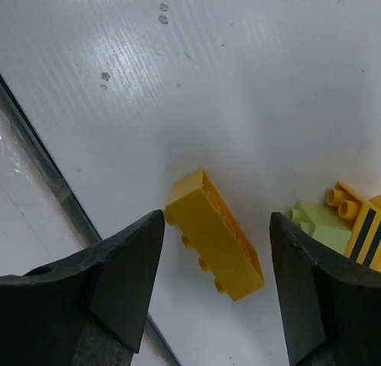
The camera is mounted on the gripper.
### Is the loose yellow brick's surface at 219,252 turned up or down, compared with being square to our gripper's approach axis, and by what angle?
Up by 30 degrees.

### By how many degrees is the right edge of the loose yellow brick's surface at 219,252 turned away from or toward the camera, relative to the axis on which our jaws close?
Away by 5 degrees.

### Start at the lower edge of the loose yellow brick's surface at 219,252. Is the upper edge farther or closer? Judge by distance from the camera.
Closer.

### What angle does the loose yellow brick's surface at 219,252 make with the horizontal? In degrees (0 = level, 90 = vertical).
1 degree.

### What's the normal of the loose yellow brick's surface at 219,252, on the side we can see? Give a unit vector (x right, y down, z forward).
(-0.04, 0.34, -0.94)

